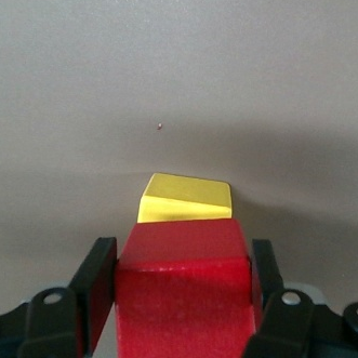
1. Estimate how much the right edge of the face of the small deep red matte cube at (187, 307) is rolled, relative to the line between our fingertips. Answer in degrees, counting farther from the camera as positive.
2
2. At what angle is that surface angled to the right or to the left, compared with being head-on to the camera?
Left by 1 degree
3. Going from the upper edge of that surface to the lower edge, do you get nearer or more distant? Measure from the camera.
More distant
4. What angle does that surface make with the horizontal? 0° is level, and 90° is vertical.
5 degrees
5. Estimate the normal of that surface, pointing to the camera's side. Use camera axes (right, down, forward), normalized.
x=-0.04, y=0.19, z=-0.98
